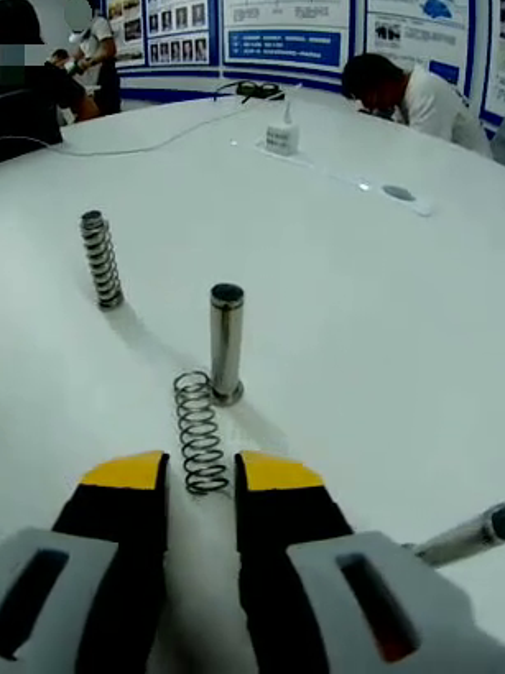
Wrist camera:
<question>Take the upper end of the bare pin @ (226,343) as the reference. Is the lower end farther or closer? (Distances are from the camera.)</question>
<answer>Farther.</answer>
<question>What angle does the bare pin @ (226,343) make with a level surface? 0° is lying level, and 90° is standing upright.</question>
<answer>89 degrees.</answer>
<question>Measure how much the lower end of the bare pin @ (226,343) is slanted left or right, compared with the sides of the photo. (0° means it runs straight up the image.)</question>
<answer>2 degrees left.</answer>
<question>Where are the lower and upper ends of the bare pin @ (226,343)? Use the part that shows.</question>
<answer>(223,403) and (228,283)</answer>
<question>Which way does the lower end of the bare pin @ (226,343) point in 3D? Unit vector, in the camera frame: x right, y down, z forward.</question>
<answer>x=-0.08, y=0.70, z=0.71</answer>
